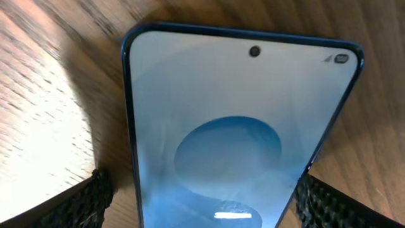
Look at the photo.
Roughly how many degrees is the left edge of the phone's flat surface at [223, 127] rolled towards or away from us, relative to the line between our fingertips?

towards us by 5 degrees

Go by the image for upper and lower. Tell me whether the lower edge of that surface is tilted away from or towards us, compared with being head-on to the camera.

away from us

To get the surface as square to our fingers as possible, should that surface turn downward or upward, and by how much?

turn it upward by 3 degrees

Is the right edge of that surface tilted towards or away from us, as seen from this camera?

away from us

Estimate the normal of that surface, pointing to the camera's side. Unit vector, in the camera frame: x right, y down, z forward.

x=0.08, y=0.49, z=-0.87

